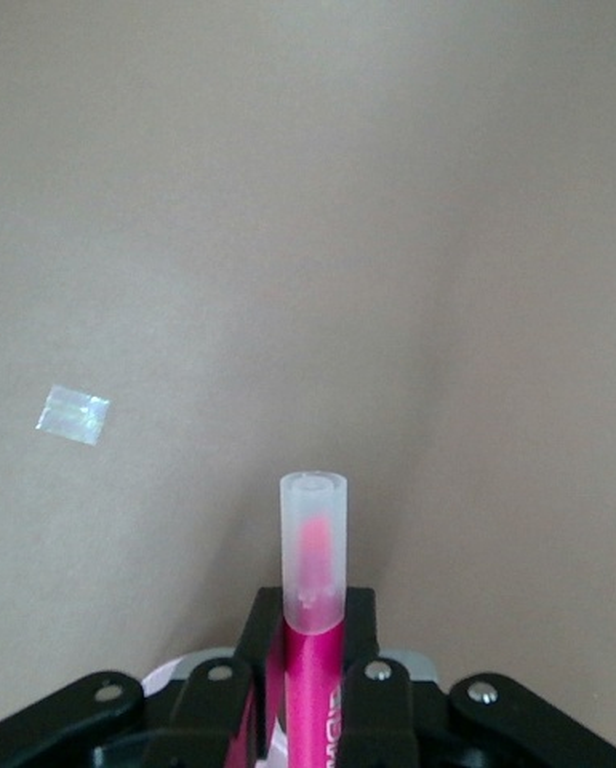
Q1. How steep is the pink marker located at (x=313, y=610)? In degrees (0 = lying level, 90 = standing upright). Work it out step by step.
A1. Ends: upper (x=314, y=472); lower (x=311, y=767)
Axis, lower to upper (right, down, forward): [0.01, -0.99, -0.14]
Up: [0.19, -0.14, -0.97]
Result: 16°.

